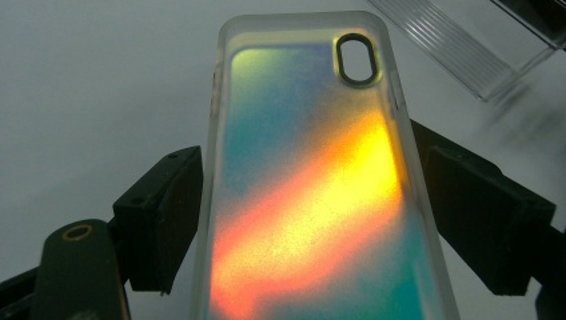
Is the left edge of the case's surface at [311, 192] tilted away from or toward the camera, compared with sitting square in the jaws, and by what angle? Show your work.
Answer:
Normal (right, down, forward): [-0.03, -0.45, -0.89]
Line between the fingertips: [1.00, 0.01, 0.00]
Result: away by 2°
